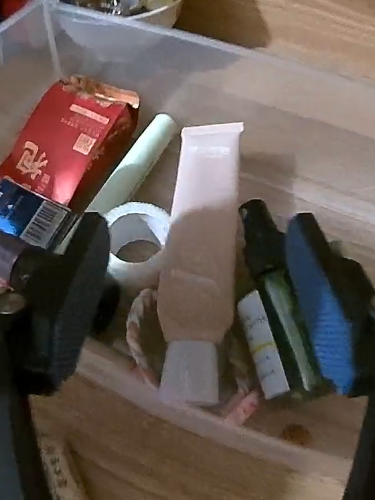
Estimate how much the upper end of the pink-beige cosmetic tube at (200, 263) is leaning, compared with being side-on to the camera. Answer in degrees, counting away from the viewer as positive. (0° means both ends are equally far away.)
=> 32
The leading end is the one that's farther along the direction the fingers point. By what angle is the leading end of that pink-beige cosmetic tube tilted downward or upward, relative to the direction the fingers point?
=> 28° upward.
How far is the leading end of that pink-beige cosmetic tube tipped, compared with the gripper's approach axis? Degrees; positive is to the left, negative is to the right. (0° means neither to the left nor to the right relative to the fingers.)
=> -5
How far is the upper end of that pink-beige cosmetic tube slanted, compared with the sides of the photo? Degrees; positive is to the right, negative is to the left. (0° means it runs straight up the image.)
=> 5
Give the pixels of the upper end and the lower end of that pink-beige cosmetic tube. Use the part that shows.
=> (210, 120) and (188, 404)
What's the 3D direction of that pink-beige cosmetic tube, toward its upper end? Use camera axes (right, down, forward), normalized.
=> x=0.09, y=-0.86, z=0.50
